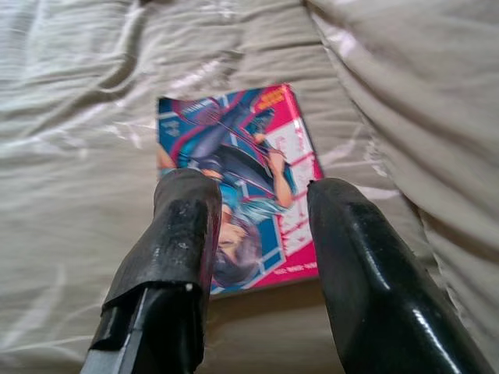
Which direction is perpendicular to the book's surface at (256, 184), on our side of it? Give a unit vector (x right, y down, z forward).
[-0.01, -0.50, -0.86]
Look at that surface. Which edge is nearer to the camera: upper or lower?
Lower.
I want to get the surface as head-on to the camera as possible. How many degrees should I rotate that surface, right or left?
0°.
